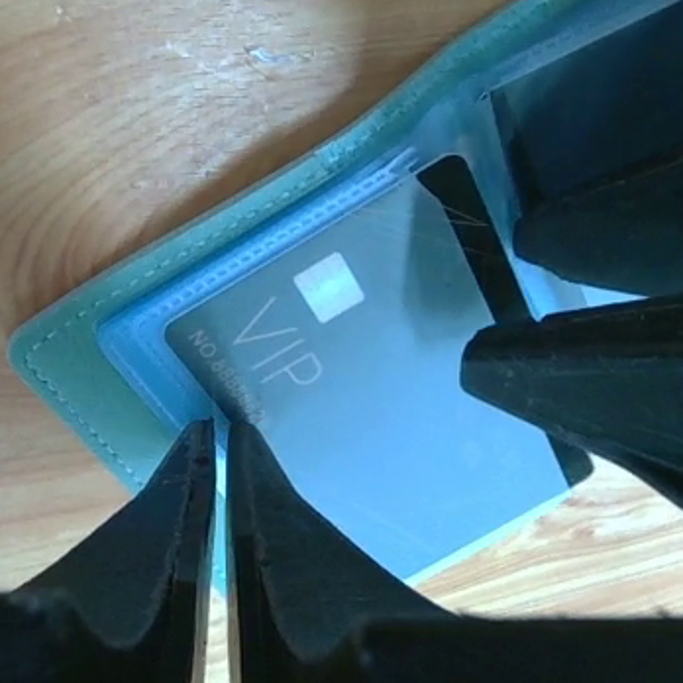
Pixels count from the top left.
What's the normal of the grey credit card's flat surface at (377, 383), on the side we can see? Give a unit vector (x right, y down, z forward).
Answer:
(0.31, 0.48, -0.82)
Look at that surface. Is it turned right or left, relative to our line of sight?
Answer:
right
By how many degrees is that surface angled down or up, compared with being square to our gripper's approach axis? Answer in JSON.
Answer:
{"direction": "up", "degrees": 22}
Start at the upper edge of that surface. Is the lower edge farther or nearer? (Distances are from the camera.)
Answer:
farther
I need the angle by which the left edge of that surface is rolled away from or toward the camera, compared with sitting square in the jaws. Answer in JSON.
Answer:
{"direction": "toward", "degrees": 11}
